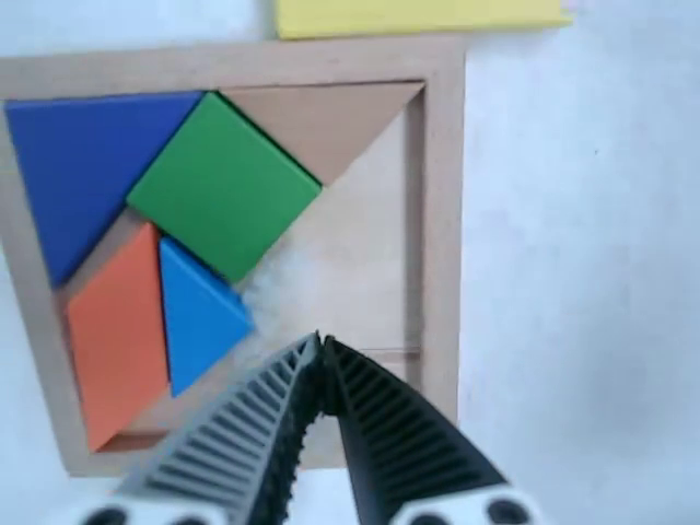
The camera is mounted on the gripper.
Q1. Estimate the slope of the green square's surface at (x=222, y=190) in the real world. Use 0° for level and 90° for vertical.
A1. 1°

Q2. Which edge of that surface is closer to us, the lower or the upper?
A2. the upper edge

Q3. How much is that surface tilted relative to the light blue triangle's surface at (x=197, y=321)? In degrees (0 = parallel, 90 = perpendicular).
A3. 3°

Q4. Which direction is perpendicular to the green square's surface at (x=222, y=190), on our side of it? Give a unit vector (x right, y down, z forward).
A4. x=0.02, y=0.37, z=-0.93

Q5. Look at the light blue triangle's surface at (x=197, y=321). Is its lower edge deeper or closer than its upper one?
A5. deeper

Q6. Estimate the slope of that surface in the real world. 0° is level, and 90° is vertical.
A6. 3°

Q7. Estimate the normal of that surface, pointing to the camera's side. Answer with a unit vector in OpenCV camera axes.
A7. x=-0.03, y=0.40, z=-0.92

